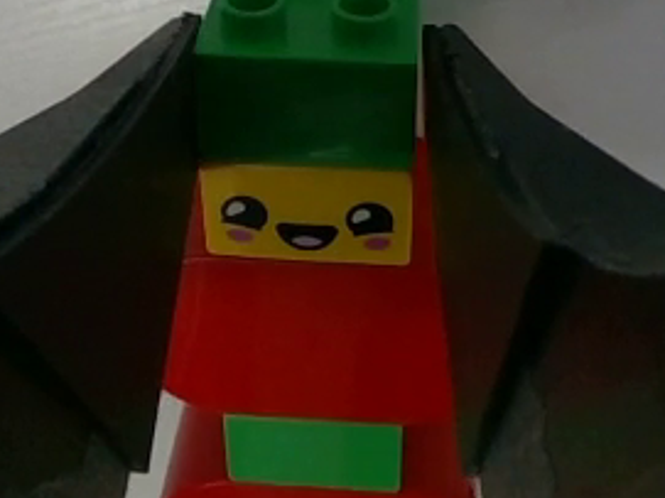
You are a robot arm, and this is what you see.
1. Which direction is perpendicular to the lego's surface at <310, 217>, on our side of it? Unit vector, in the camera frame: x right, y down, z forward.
x=-0.05, y=0.74, z=-0.67
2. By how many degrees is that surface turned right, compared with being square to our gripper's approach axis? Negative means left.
-1
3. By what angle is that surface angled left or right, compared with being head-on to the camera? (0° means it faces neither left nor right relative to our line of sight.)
Left by 5°
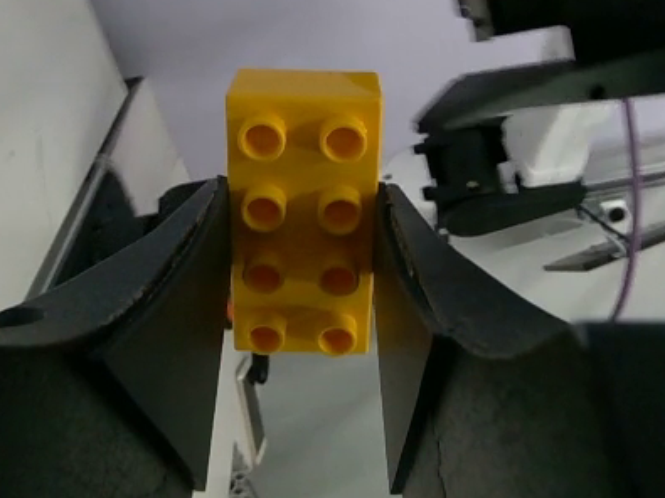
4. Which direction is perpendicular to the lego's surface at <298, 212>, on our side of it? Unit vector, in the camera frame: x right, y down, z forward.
x=-0.01, y=0.52, z=-0.85
